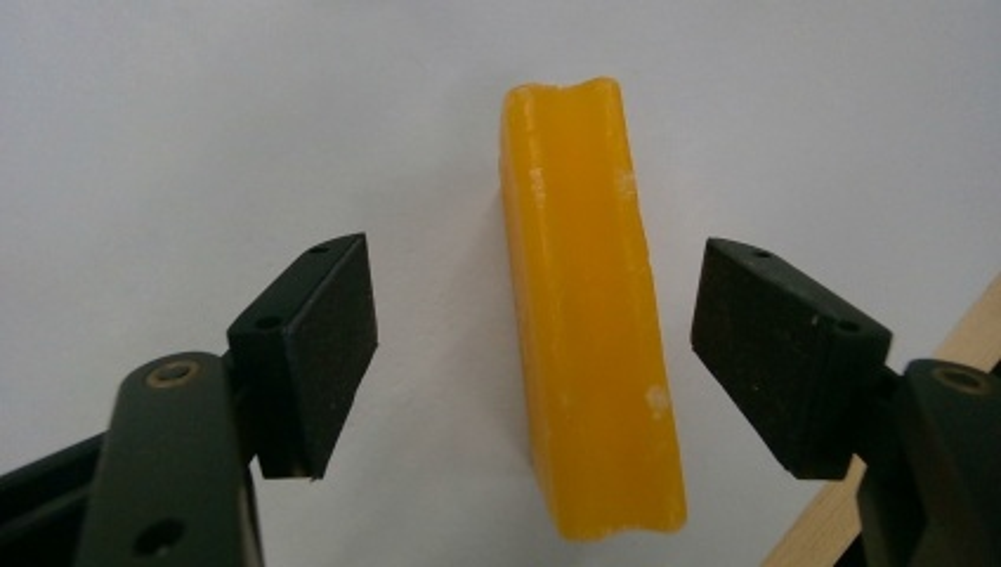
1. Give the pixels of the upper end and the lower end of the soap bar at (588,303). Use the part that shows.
(552,80) and (625,538)
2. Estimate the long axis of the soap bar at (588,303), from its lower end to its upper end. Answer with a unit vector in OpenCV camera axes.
[-0.13, -0.98, 0.15]
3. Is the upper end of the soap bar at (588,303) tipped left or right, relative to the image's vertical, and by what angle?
9° left
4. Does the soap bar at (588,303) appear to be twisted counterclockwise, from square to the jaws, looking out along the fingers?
Yes
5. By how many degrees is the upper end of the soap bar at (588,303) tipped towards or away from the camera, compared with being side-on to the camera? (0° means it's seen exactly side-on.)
6° away
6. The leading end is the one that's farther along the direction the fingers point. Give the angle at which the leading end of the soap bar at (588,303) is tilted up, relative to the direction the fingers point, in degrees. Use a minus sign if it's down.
64
